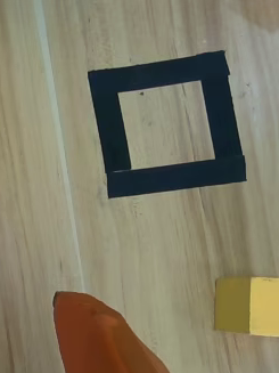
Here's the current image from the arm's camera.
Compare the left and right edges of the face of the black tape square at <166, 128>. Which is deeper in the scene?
right

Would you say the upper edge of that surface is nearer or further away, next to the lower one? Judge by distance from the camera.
further away

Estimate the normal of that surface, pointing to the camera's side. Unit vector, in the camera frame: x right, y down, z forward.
[0.36, -0.25, -0.90]

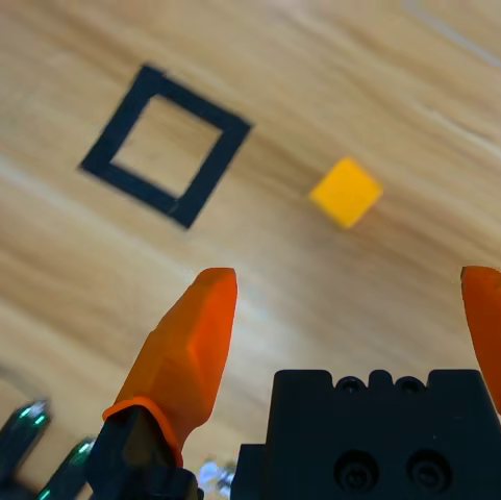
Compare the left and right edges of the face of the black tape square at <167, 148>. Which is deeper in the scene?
left

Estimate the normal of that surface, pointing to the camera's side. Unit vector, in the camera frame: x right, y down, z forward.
[-0.13, -0.05, -0.99]

